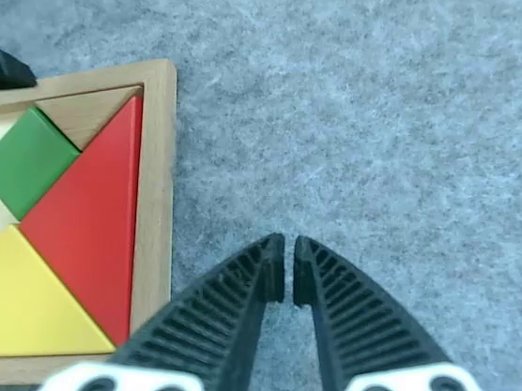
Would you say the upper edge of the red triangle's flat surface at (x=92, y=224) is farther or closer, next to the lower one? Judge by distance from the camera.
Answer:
Farther
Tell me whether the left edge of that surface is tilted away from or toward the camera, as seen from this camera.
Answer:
Away
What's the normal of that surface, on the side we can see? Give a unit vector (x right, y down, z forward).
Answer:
(-0.30, -0.18, -0.94)
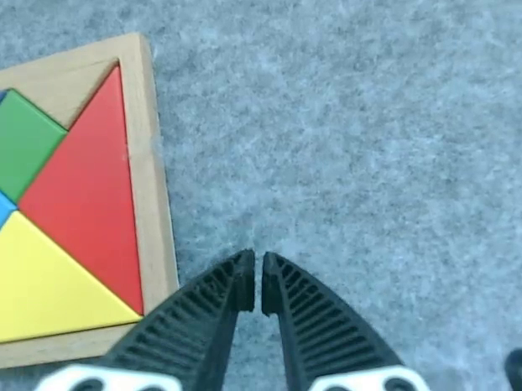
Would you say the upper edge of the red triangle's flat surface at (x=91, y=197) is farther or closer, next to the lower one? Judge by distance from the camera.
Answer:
Farther
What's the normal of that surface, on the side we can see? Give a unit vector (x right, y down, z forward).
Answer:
(-0.20, -0.12, -0.97)
